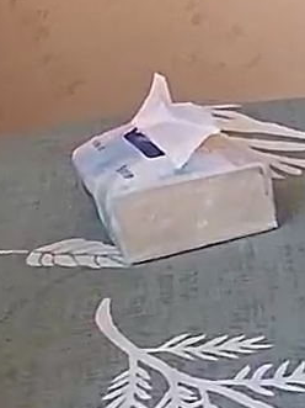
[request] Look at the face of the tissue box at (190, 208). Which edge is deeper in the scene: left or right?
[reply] Right.
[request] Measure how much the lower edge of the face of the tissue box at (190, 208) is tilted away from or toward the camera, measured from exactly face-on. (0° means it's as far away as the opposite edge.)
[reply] 13 deg away.
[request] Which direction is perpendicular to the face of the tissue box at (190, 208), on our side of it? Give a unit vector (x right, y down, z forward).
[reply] (0.23, 0.21, -0.95)
